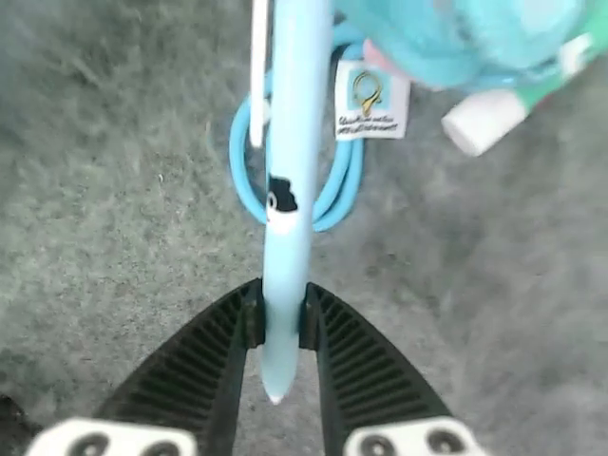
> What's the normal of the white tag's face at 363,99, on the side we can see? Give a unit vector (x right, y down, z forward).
[0.15, 0.21, -0.97]
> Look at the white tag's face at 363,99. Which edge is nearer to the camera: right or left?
left
